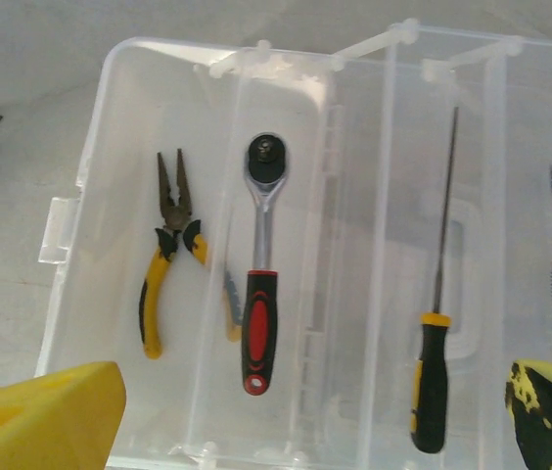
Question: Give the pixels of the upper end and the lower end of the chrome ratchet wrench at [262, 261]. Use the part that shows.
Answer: [267, 133] and [258, 395]

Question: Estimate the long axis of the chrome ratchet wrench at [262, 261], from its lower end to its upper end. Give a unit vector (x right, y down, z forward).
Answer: [0.03, -0.97, 0.24]

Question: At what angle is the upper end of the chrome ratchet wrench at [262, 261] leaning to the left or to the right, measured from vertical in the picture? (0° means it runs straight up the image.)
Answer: right by 2°

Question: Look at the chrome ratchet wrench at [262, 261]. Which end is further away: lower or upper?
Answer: upper

